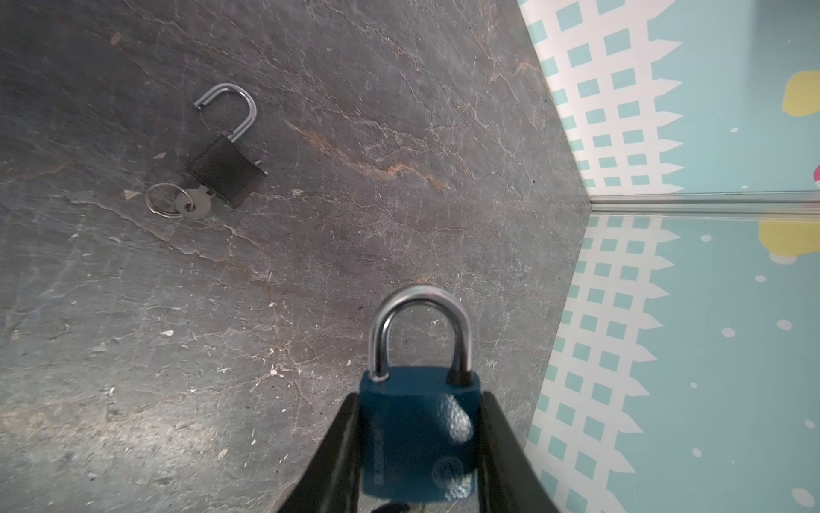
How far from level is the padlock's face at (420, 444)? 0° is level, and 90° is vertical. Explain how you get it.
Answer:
Normal (right, down, forward): (-0.01, 0.15, -0.99)
Up: (0.66, 0.12, -0.74)
Result: 42°.
